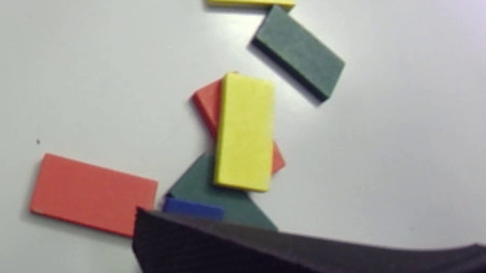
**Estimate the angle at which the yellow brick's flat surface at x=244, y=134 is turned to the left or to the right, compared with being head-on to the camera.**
Right by 25 degrees.

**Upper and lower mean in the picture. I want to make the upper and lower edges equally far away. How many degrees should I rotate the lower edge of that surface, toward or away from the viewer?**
Turn it away from the viewer by 14 degrees.

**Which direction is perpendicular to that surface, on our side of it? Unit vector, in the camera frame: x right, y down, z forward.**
x=0.41, y=-0.21, z=-0.89

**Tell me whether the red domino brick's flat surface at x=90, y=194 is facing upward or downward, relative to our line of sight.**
Up.

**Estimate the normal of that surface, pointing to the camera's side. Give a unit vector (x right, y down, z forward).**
x=0.40, y=-0.26, z=-0.88

